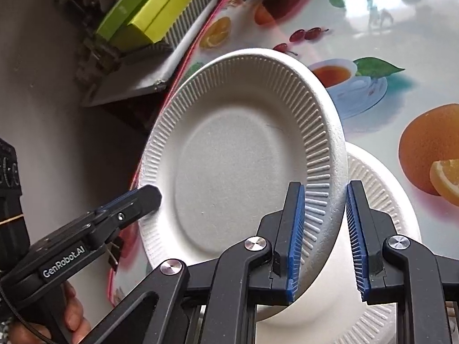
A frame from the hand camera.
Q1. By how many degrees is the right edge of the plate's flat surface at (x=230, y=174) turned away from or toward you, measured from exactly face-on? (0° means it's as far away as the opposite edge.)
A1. 45 deg toward.

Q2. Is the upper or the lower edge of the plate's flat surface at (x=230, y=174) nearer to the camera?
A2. Lower.

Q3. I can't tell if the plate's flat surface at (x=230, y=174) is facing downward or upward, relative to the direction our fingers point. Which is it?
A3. Up.

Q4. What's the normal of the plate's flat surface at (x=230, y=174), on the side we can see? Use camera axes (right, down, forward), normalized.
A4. [-0.70, -0.19, -0.69]

